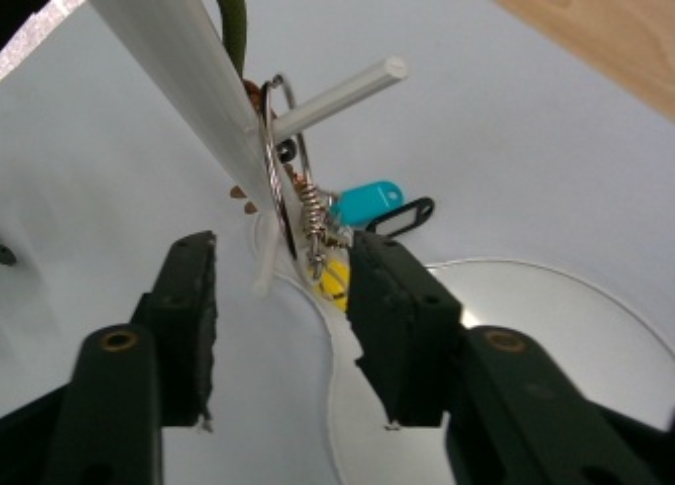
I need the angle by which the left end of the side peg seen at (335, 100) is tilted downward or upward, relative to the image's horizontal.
28° downward
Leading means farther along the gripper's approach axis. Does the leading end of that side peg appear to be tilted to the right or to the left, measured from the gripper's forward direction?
to the left
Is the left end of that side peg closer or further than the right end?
further
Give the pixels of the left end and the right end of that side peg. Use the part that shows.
(271, 133) and (405, 63)
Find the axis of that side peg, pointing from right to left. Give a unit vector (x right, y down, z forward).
x=-0.79, y=0.19, z=0.58
